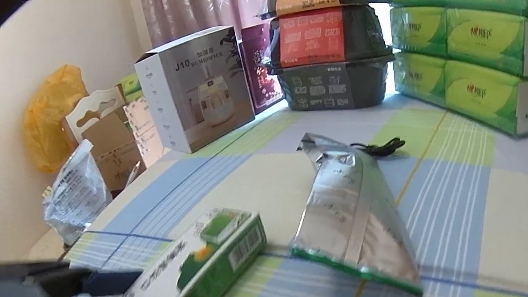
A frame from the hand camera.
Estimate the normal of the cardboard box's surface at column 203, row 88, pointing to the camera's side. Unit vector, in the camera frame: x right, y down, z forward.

[0.60, 0.16, -0.79]

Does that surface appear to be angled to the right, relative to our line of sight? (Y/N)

Y

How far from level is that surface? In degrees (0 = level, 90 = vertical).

89°

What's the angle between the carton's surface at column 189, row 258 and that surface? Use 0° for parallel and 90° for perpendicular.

88°

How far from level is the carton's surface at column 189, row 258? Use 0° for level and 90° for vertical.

4°

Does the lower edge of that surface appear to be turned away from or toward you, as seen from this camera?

toward

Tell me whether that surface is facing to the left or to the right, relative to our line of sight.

left

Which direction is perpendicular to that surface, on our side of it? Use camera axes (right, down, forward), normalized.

[-0.19, -0.91, -0.37]

